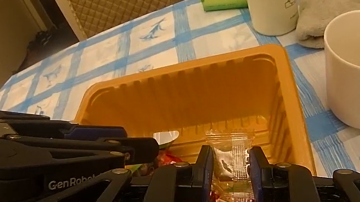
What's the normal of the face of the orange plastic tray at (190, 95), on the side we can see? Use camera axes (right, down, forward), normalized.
(-0.20, 0.53, -0.83)
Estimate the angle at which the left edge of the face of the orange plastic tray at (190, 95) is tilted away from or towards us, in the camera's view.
away by 11°
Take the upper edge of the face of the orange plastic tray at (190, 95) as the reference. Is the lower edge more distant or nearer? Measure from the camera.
more distant
